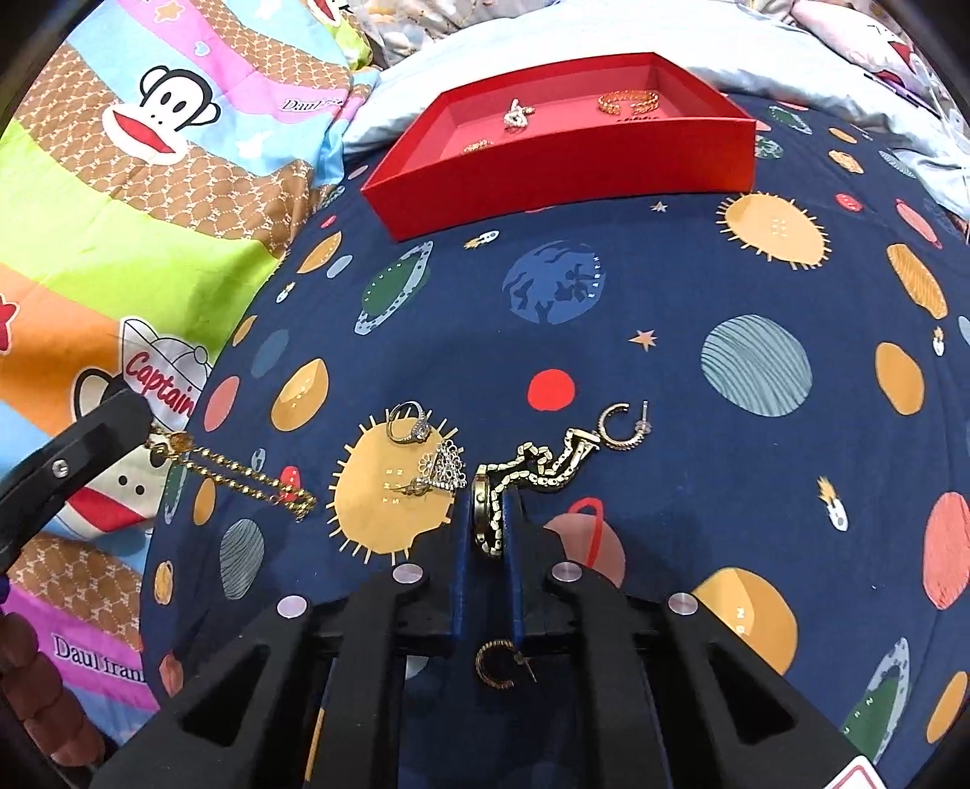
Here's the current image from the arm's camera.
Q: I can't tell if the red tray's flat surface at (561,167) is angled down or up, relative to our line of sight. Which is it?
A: Down.
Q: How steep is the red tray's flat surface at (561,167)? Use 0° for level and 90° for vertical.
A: 88 degrees.
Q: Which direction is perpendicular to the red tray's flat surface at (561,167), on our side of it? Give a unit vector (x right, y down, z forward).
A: (-0.11, 0.89, -0.44)
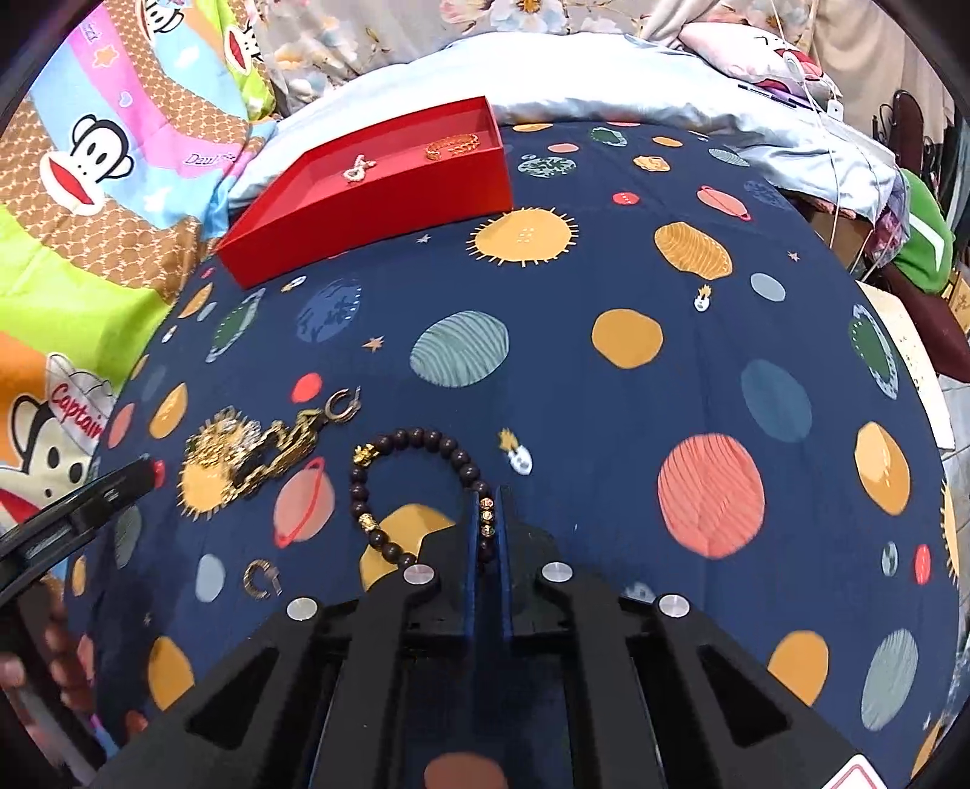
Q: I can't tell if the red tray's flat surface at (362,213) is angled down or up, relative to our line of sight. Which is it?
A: Down.
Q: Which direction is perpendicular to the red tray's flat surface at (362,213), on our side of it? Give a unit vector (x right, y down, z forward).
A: (0.06, 0.84, -0.54)
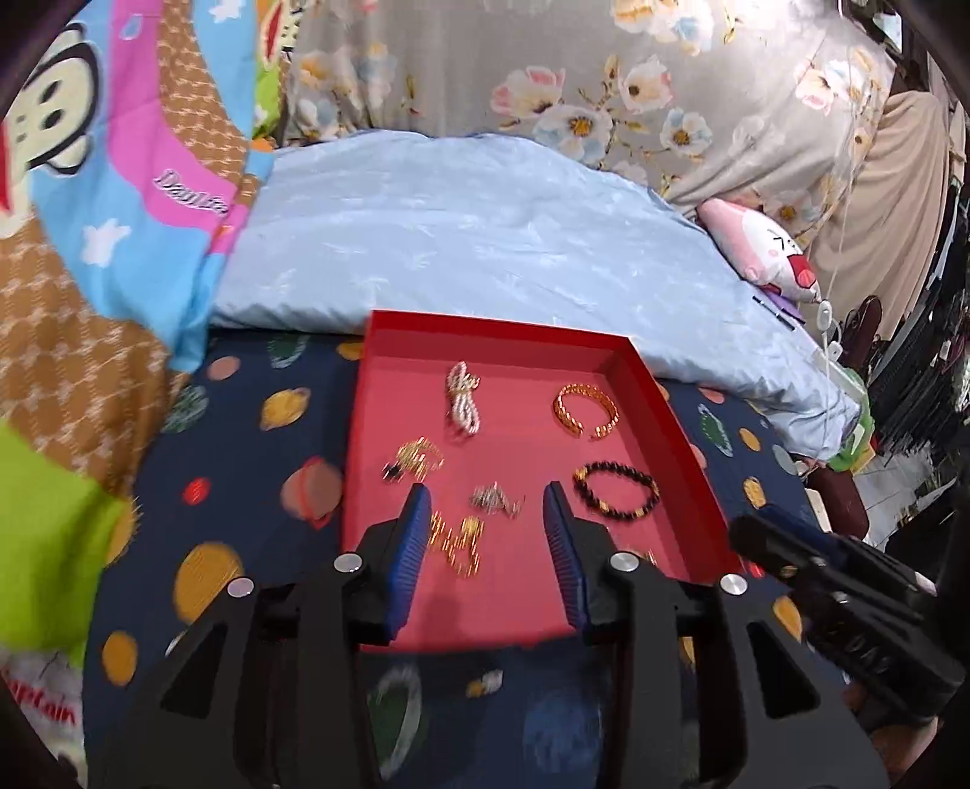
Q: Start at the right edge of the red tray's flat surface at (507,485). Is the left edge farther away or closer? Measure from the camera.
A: Closer.
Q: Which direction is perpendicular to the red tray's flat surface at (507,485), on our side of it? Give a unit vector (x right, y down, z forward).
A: (0.22, -0.67, -0.71)
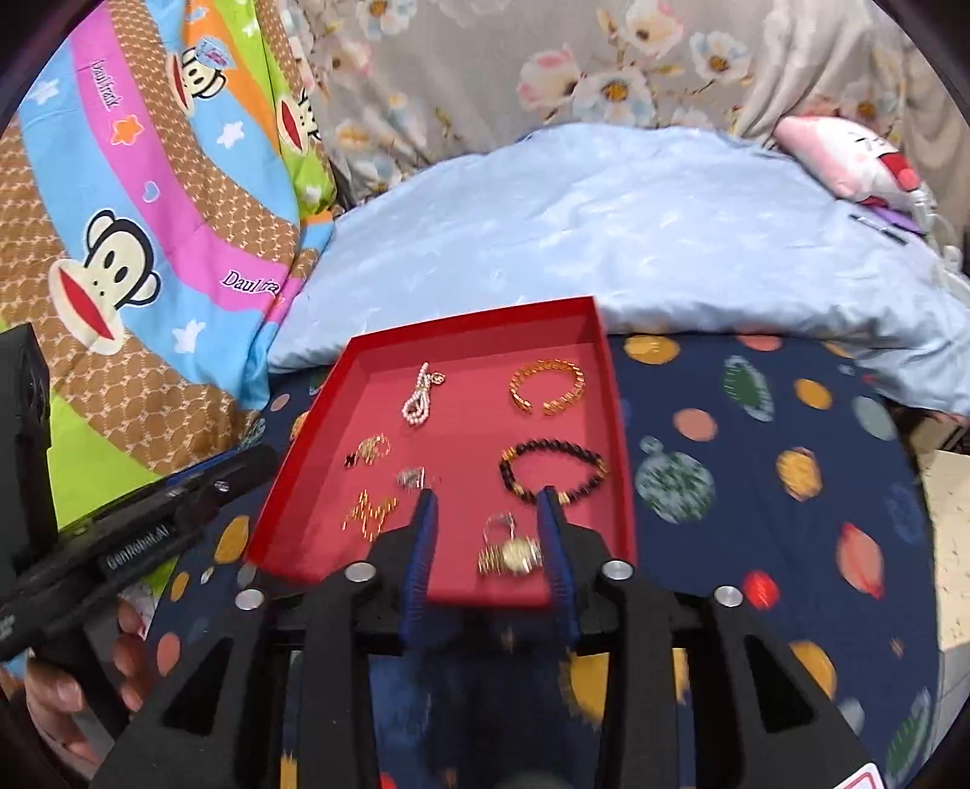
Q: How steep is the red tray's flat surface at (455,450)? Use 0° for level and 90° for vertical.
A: 1 degree.
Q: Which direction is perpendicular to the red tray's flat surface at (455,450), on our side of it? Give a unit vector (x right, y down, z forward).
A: (-0.26, -0.69, -0.68)
